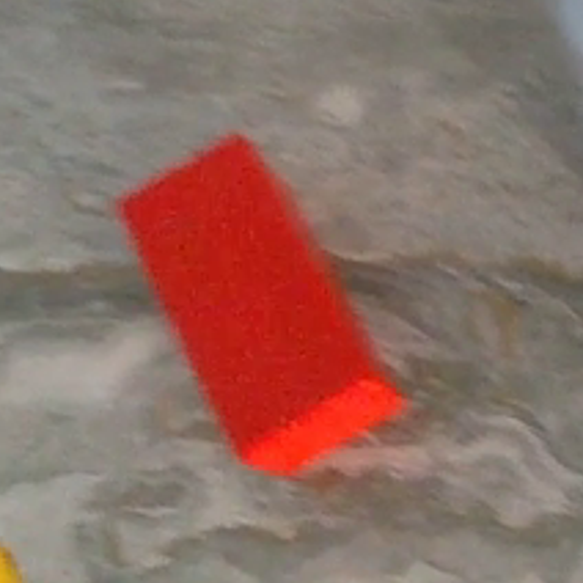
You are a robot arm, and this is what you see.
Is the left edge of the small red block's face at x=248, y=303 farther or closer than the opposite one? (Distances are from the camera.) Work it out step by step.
Normal (right, down, forward): [-0.25, -0.26, -0.93]
Result: Farther
